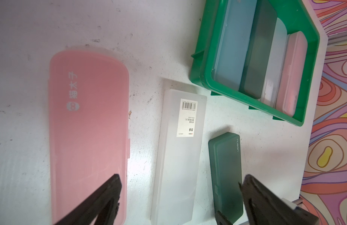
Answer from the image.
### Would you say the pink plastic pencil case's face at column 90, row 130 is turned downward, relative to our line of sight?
Yes

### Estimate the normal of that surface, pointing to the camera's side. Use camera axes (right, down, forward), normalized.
(0.49, 0.16, -0.86)

